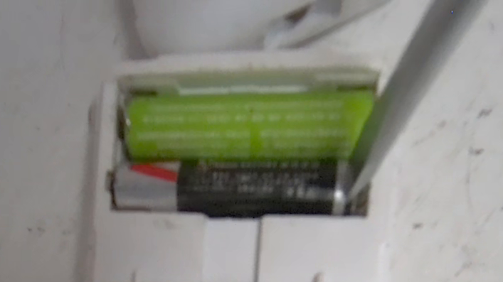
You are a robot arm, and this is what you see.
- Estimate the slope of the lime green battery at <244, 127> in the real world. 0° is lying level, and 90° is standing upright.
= 2 degrees.
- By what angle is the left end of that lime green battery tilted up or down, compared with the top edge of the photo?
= 1 degree down.
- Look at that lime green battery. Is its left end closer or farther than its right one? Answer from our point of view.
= Farther.
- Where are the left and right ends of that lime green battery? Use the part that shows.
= <123, 129> and <370, 125>
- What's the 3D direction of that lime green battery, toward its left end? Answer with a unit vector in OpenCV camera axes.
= [-0.99, -0.02, 0.13]
